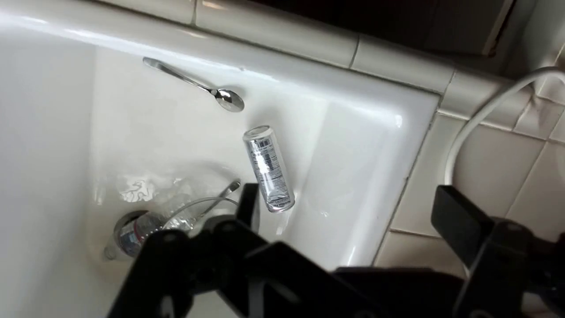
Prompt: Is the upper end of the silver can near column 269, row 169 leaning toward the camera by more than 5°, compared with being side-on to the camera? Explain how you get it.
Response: Ends: upper column 255, row 127; lower column 283, row 210
Axis, lower to upper (right, down, forward): (-0.29, -0.88, -0.38)
Result: yes

